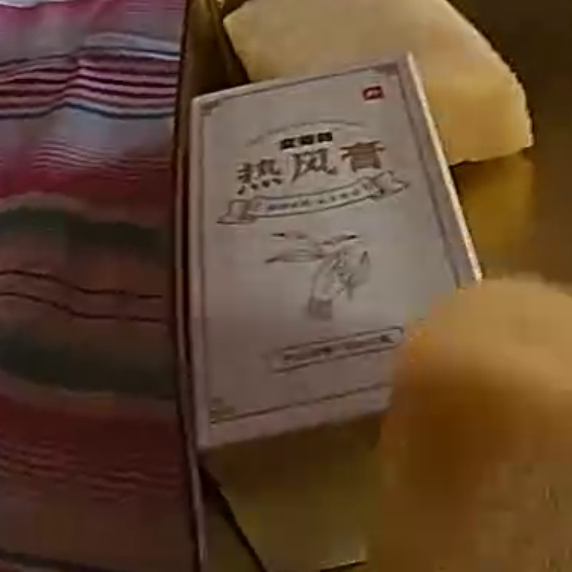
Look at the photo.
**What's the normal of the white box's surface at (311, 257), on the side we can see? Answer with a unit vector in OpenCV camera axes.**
[-0.20, -0.66, -0.72]

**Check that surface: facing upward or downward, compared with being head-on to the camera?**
upward

